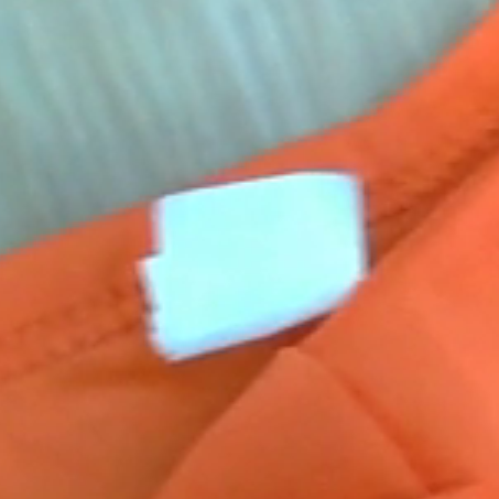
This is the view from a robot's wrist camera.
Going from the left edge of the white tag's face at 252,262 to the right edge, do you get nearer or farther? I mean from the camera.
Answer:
farther
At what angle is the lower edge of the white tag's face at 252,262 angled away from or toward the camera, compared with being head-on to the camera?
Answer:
toward by 6 deg
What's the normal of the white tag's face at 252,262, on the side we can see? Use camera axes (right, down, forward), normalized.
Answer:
(0.26, -0.11, -0.96)
